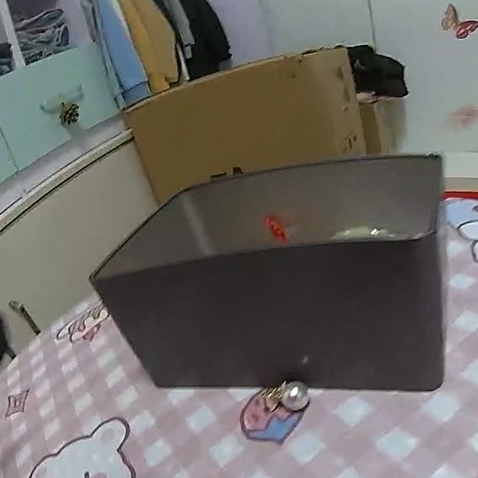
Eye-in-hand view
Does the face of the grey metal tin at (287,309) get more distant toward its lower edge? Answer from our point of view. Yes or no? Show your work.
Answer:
Normal (right, down, forward): (-0.37, 0.48, -0.80)
Result: yes
